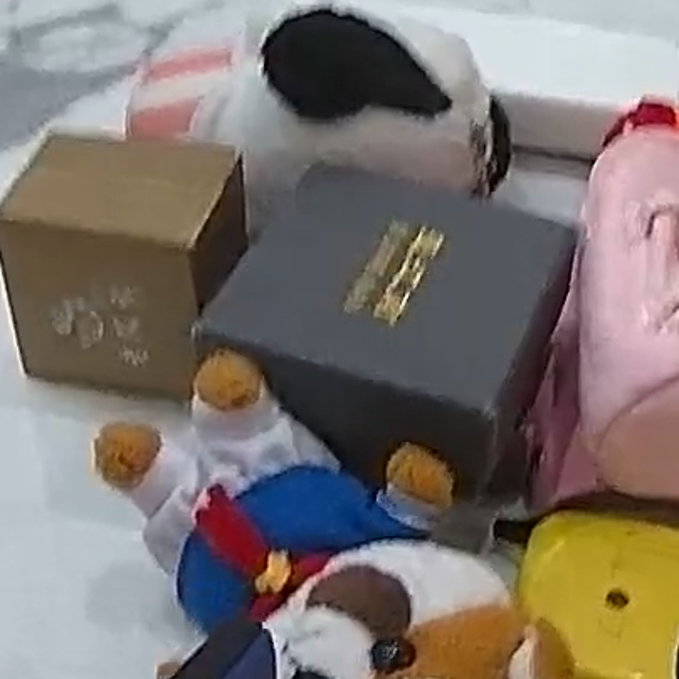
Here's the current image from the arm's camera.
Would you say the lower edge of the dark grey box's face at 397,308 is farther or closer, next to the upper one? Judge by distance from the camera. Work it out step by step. Normal (right, down, forward): (0.00, -0.72, -0.69)
Result: Closer
